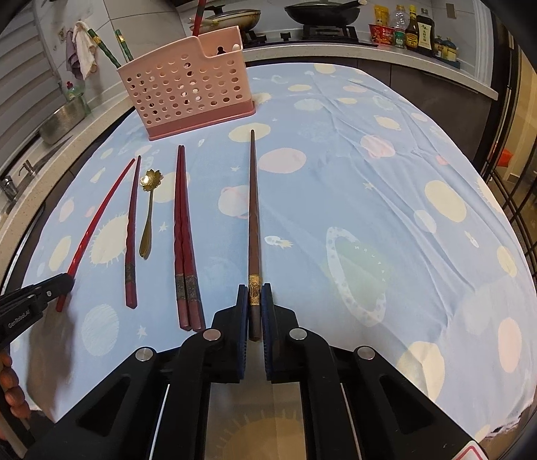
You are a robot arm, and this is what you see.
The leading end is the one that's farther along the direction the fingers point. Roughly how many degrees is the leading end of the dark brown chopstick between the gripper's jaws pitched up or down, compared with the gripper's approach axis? 37° up
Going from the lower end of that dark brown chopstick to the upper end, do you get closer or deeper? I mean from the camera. deeper
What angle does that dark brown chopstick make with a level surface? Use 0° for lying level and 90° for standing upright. 3°
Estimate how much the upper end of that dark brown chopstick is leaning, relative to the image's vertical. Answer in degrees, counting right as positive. -1
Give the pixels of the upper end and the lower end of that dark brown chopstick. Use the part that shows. (252,130) and (255,341)
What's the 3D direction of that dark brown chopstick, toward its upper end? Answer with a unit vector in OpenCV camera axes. [-0.05, -0.77, 0.64]
